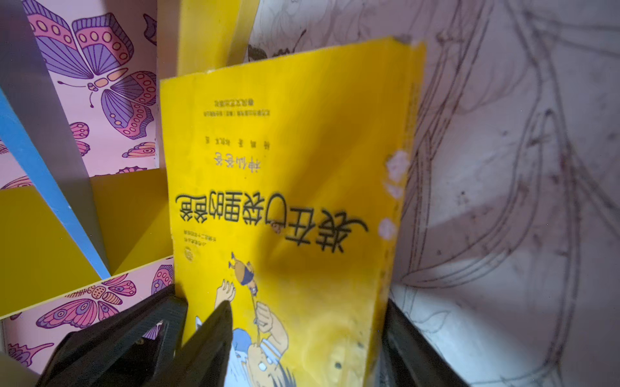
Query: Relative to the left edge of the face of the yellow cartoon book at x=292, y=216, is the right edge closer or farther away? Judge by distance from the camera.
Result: Closer
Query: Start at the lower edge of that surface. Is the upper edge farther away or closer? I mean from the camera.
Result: Closer
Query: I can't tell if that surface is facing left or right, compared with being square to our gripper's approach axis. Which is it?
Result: Left
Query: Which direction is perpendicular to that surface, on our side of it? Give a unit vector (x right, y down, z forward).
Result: x=-0.51, y=0.18, z=-0.84
